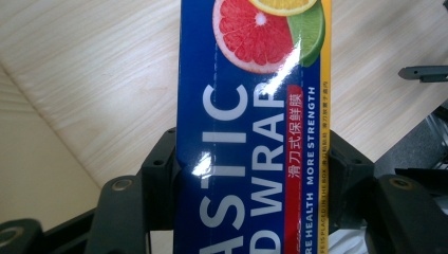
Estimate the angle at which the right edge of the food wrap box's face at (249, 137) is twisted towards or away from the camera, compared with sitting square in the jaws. away from the camera by 1 deg
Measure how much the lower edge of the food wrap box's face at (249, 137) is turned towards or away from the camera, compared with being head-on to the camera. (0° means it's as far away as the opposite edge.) 0 deg
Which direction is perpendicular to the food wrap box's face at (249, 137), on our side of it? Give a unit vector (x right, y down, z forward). [0.02, -0.05, -1.00]
